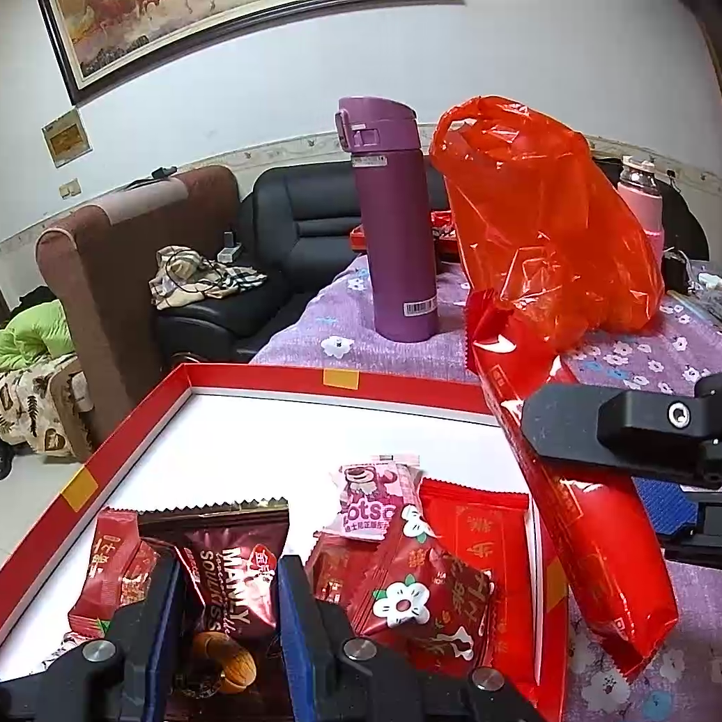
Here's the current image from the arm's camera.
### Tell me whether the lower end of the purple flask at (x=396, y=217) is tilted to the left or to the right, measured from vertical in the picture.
right

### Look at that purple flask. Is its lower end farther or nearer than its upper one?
farther

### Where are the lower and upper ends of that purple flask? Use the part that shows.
(x=410, y=343) and (x=370, y=94)

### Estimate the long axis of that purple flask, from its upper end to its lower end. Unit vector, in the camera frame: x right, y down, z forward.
(0.10, 0.87, 0.48)

